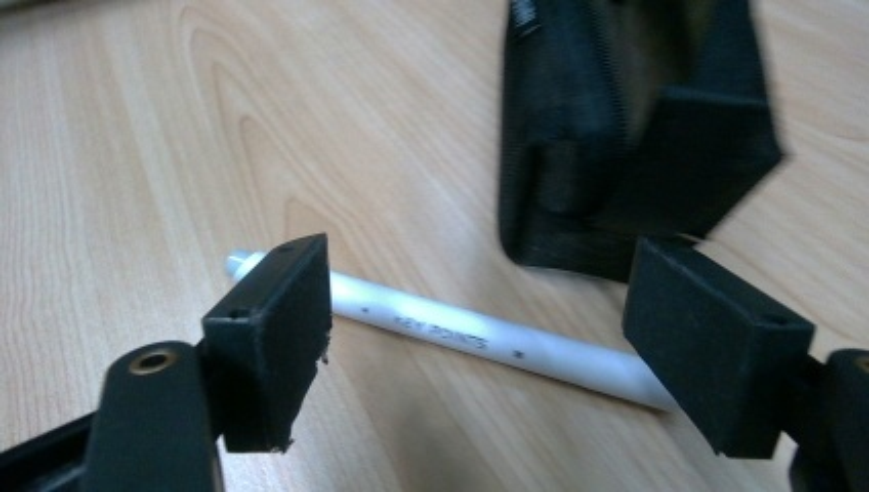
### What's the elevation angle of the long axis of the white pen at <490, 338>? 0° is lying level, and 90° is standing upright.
0 deg.

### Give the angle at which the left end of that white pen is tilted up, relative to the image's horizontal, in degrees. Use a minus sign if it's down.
16

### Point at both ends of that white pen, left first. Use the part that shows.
<325, 290> and <680, 392>

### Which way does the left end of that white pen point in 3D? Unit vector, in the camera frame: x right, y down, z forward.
[-0.95, -0.25, 0.18]

